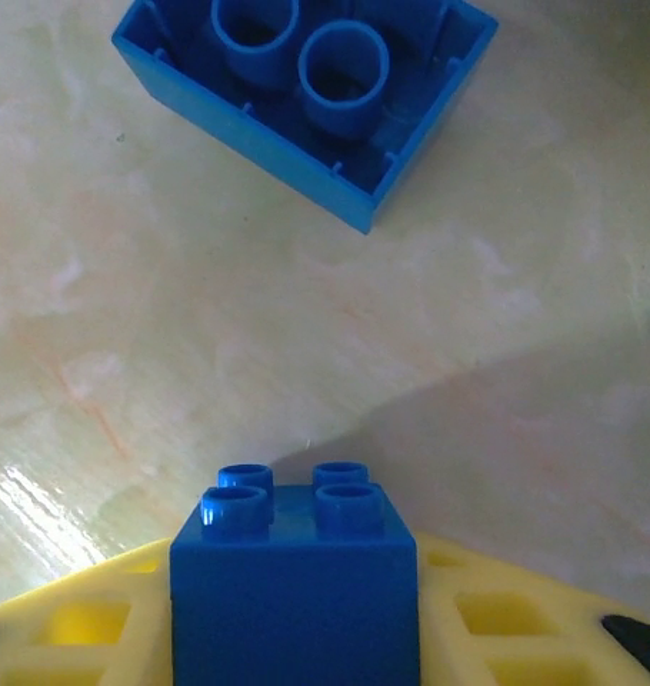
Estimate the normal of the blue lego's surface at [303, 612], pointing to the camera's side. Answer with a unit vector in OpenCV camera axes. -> (0.04, 0.00, -1.00)
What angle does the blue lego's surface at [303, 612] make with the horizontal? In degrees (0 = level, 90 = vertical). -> 4 deg.
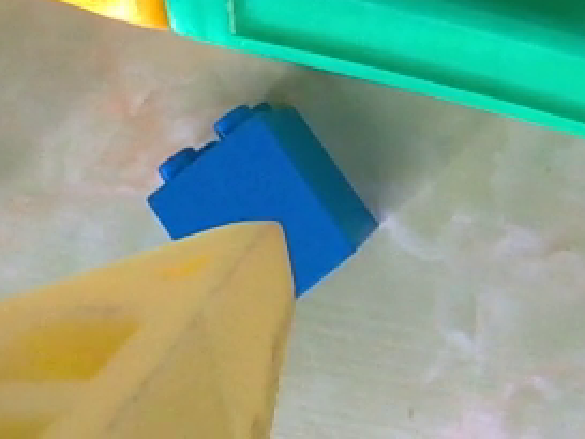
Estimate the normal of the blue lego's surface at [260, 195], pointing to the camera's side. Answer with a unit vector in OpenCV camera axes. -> (-0.26, 0.16, -0.95)
